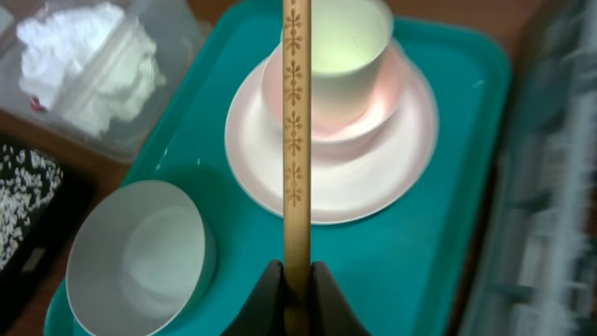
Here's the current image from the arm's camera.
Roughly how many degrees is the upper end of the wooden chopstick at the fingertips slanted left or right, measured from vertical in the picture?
0°
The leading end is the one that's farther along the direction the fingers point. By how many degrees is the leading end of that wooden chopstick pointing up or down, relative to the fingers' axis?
up by 66°
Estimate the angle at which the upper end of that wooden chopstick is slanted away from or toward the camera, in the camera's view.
toward by 1°
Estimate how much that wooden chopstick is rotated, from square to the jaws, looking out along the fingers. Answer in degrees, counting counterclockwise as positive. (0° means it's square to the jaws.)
0
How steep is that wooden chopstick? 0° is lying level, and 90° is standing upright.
21°
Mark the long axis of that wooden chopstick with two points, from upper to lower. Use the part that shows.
(297, 0) and (297, 334)
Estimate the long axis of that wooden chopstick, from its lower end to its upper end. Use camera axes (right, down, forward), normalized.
(0.00, -1.00, -0.01)
